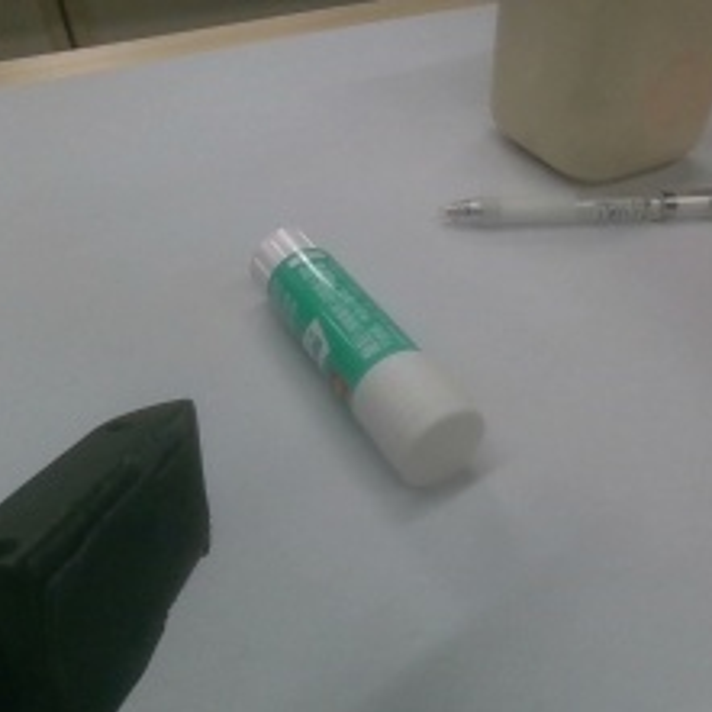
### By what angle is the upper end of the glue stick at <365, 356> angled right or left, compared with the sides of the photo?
40° left.

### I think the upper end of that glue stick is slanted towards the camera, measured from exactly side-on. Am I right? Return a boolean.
False

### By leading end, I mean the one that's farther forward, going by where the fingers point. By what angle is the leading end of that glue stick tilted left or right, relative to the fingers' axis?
37° left.

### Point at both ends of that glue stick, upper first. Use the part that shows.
<266, 238> and <460, 470>

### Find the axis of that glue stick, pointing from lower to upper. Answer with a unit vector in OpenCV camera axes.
[-0.48, -0.59, 0.65]

